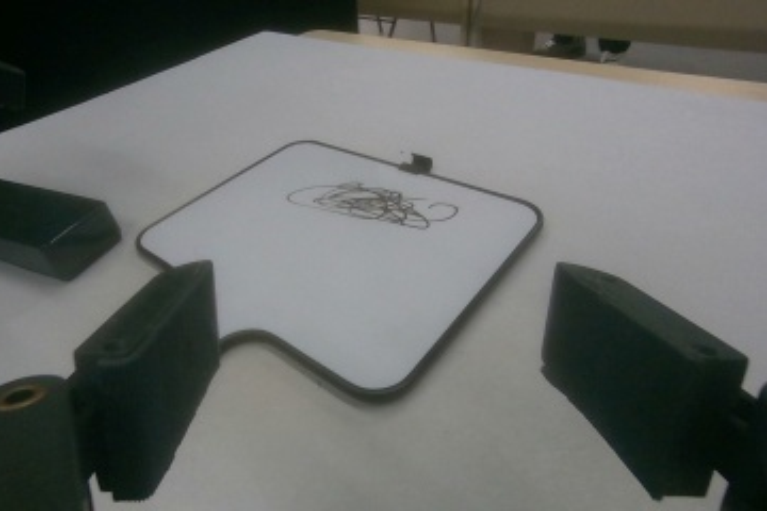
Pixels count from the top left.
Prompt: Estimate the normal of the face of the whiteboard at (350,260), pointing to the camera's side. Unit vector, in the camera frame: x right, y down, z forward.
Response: [-0.05, -0.76, -0.65]

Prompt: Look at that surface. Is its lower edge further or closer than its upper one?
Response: closer

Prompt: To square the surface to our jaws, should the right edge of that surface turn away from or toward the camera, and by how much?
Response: turn it away from the camera by 7 degrees

